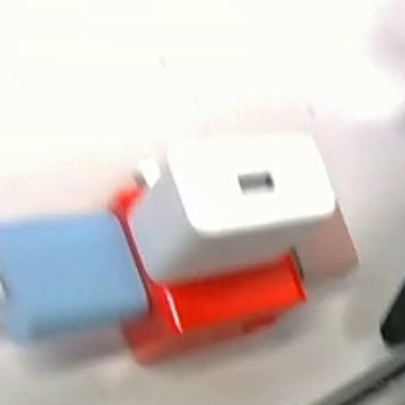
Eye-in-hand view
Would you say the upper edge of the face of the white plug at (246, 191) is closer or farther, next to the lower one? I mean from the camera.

farther

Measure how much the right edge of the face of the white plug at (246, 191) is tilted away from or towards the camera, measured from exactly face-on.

away by 24°

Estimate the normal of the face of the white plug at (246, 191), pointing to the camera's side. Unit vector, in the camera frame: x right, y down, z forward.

[0.35, -0.26, -0.90]

